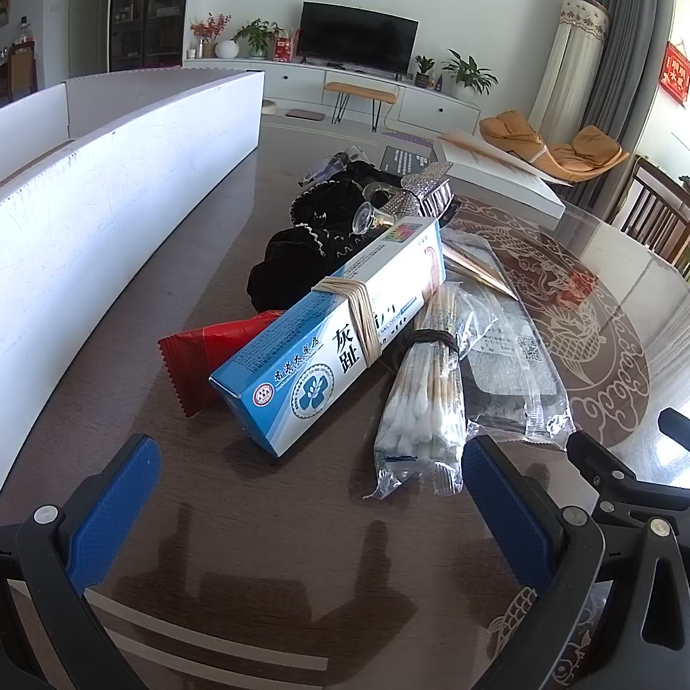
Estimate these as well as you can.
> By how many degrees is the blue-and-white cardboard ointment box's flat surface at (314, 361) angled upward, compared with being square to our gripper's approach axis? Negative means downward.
-5
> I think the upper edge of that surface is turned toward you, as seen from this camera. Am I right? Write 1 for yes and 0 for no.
1
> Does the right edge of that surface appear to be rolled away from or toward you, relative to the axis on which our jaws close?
Away
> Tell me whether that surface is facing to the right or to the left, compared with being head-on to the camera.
Right
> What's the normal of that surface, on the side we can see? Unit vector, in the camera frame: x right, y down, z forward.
x=0.74, y=0.28, z=-0.60
